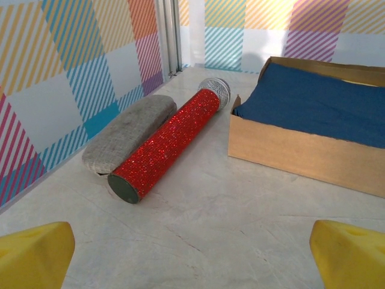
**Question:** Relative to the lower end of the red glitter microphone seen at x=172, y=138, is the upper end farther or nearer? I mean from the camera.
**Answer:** Farther.

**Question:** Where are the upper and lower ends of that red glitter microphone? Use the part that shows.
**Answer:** x=226, y=82 and x=118, y=196

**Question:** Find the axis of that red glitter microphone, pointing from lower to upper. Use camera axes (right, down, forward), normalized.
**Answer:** (0.48, -0.58, 0.66)

